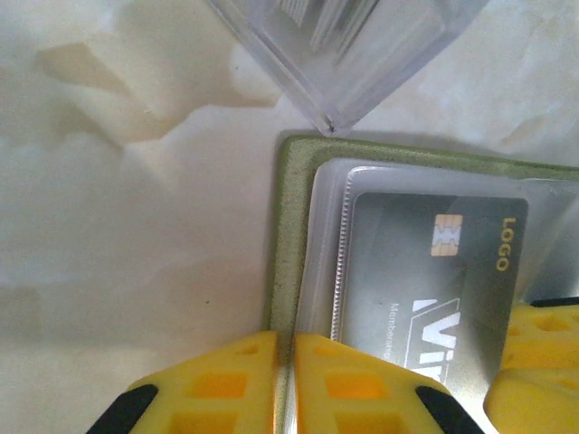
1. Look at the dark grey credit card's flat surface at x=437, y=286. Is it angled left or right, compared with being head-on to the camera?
Right
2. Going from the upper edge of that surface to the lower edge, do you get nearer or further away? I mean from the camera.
Further away
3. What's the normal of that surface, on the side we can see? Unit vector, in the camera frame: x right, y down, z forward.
[0.23, 0.15, -0.96]
